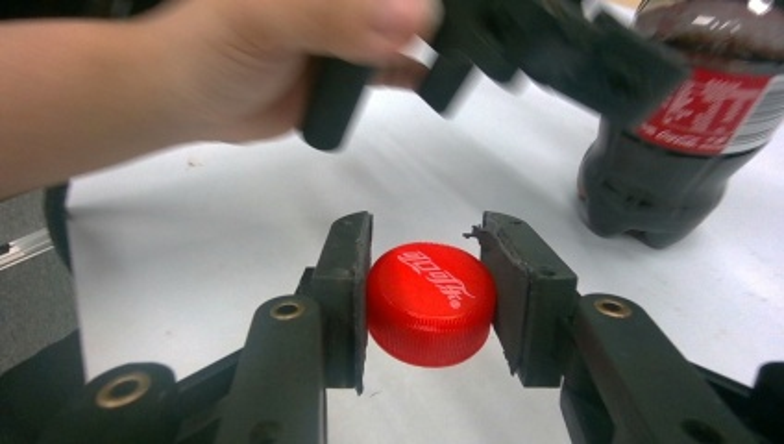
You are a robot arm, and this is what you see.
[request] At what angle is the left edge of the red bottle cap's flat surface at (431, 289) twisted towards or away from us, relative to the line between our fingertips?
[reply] 2 degrees towards
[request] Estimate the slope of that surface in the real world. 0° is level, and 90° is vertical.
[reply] 14 degrees
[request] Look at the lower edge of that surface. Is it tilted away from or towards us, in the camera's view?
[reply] towards
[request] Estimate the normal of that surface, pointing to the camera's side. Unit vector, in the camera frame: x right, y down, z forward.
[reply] (0.04, -0.80, -0.60)
